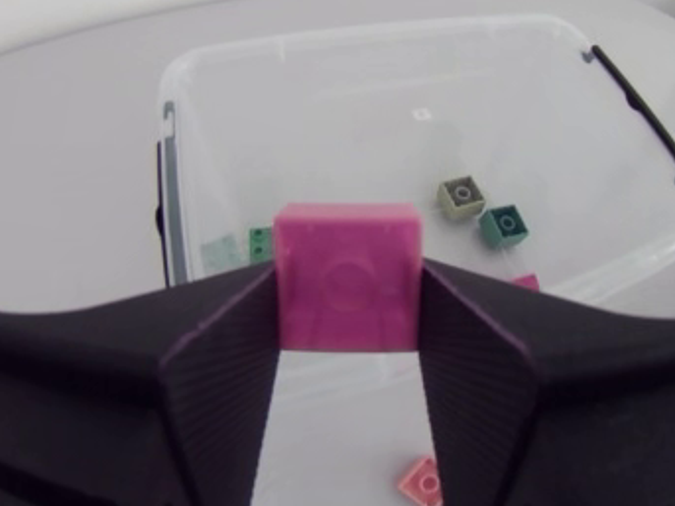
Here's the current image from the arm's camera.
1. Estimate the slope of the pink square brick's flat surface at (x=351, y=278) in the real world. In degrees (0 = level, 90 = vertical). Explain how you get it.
Normal (right, down, forward): (-0.06, 0.21, -0.98)
Up: (0.06, -0.42, -0.90)
Result: 38°
